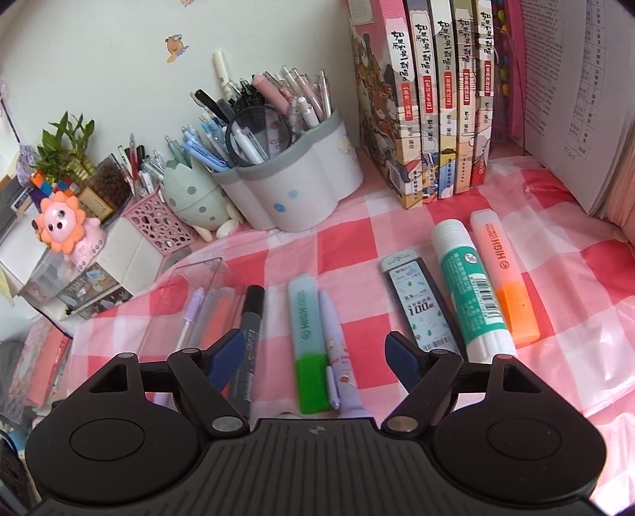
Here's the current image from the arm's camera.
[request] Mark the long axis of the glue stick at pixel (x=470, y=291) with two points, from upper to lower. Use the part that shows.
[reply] (x=443, y=220) and (x=491, y=363)
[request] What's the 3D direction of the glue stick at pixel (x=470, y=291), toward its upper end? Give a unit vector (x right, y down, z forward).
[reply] (0.02, -0.73, 0.68)
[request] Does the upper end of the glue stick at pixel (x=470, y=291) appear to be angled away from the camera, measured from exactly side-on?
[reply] yep
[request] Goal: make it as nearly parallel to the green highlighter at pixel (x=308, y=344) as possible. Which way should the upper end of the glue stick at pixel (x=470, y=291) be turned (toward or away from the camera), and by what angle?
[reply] turn it toward the camera by 1°
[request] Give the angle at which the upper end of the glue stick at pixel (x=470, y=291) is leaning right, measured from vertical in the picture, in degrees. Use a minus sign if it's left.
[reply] -19
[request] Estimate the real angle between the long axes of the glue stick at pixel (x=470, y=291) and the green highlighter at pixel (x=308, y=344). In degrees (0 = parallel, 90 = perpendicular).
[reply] 7°
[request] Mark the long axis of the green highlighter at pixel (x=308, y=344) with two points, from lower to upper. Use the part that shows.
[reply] (x=314, y=413) and (x=302, y=274)
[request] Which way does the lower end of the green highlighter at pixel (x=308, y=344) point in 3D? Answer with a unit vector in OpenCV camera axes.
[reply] (0.09, 0.70, -0.71)
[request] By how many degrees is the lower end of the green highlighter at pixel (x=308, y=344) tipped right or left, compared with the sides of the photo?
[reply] right by 5°
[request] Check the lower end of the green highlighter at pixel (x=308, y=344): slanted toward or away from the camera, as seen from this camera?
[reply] toward
